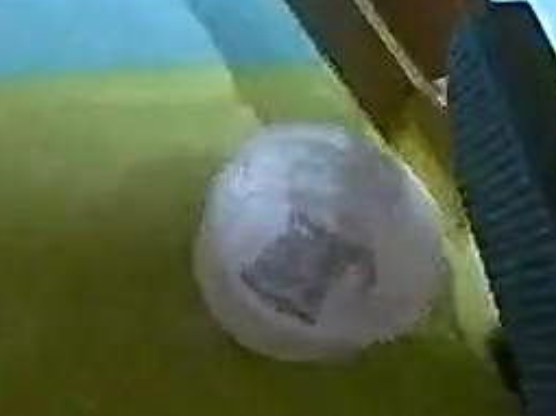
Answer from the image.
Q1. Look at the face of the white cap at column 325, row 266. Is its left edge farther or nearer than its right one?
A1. Nearer.

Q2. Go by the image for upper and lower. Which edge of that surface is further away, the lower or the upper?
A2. Lower.

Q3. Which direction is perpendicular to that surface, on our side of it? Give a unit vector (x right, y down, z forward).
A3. [0.29, 0.12, -0.95]

